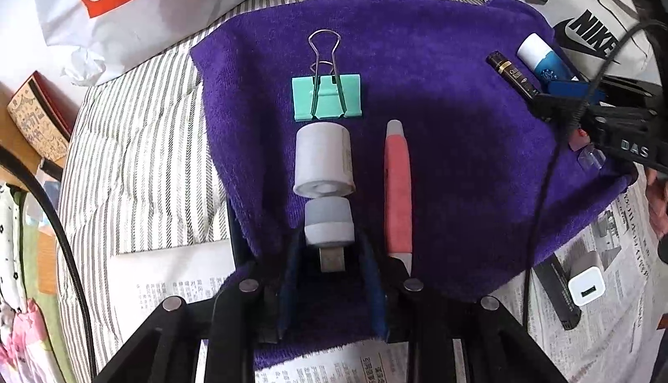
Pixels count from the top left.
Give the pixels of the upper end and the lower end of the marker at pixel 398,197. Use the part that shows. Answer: 395,119 and 397,275
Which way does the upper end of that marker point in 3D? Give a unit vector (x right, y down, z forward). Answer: (0.08, -0.94, 0.33)
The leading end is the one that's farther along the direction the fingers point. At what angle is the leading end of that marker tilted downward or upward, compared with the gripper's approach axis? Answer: 51° upward.
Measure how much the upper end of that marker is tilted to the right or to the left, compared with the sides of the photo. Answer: 1° to the left.
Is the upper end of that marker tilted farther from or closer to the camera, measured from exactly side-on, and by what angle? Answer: 20° farther from the camera.
